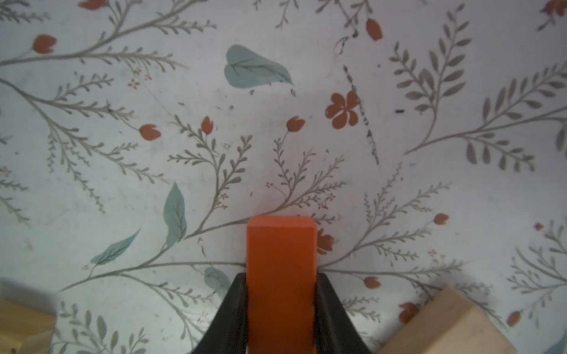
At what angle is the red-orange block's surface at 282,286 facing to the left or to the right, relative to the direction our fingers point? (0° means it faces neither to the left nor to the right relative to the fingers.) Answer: 1° to the left.
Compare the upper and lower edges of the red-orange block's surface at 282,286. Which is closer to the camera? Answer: The upper edge.
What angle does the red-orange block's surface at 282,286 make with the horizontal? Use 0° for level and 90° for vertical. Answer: 0°.
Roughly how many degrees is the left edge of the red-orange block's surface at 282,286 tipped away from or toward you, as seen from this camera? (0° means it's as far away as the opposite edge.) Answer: 0°.
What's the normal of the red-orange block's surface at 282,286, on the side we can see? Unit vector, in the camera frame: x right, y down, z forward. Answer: [0.01, 0.08, -1.00]
